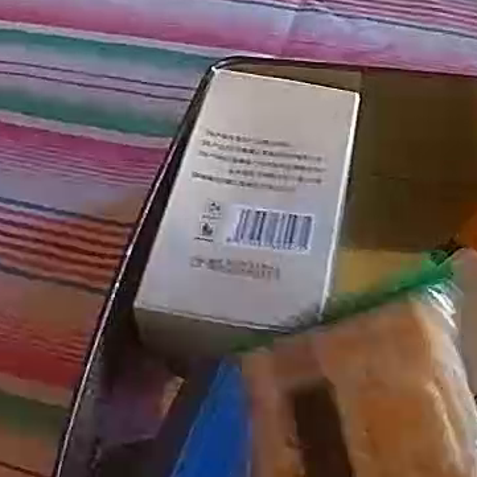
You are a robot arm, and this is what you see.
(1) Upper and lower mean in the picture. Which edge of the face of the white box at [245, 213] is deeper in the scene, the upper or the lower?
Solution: the upper edge
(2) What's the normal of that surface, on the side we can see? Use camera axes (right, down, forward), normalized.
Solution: x=-0.02, y=-0.61, z=-0.79
